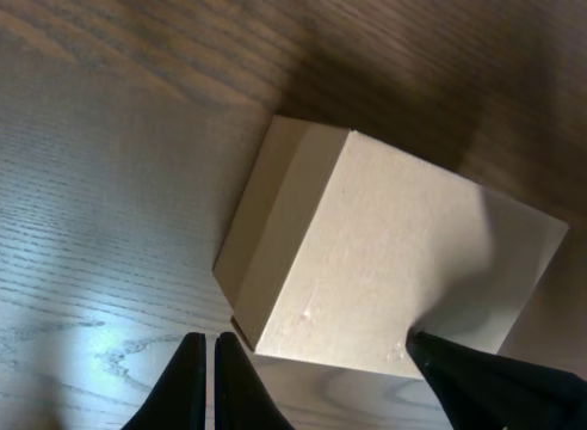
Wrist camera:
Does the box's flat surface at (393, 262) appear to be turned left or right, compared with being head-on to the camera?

Right

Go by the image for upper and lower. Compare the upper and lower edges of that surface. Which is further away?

The lower edge

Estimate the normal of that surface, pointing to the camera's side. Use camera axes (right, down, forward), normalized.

[0.44, 0.31, -0.84]

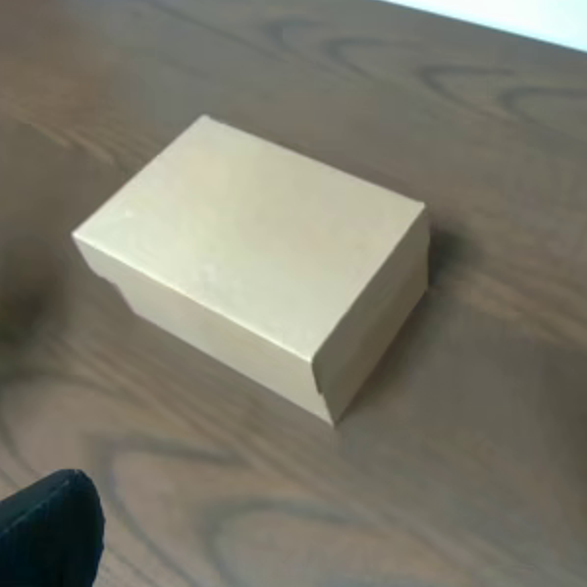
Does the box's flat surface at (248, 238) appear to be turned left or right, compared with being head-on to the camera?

Left

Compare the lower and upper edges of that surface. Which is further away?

The upper edge

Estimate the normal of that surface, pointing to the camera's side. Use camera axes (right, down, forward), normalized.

[-0.19, -0.56, -0.81]

